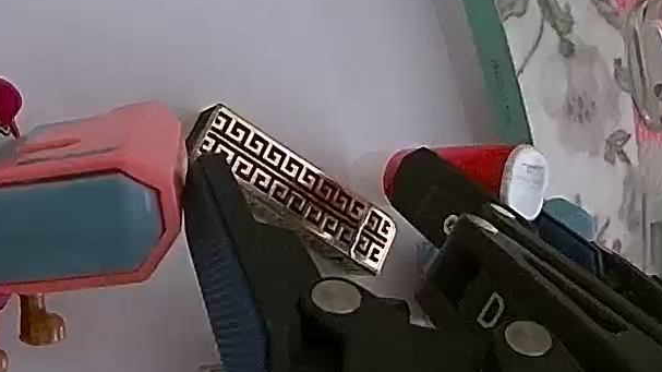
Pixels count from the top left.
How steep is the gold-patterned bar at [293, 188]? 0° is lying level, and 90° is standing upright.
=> 0°
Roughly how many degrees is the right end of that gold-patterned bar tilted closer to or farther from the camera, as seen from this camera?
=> farther by 23°
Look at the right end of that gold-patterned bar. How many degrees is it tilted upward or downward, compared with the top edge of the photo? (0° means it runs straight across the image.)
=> down by 38°
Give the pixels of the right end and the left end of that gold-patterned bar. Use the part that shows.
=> [387, 261] and [199, 114]
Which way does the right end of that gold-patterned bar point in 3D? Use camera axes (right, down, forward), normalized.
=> (0.71, 0.56, 0.42)
